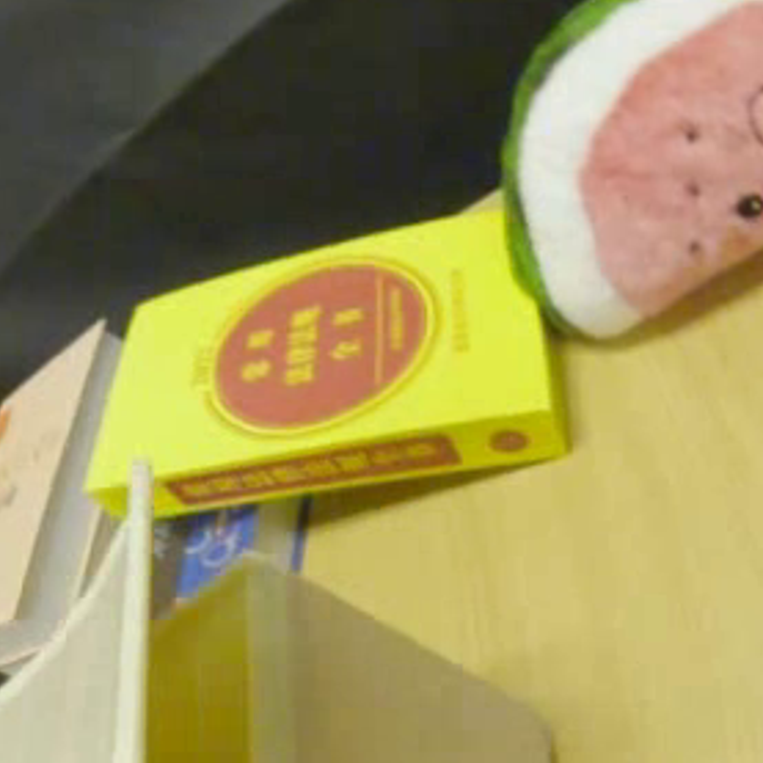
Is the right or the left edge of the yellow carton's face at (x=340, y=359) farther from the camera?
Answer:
Left
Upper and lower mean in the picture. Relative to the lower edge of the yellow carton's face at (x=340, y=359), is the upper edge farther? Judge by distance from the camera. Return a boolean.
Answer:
True
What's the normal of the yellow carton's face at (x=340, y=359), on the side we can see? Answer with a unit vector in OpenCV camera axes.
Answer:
(-0.37, -0.61, -0.70)
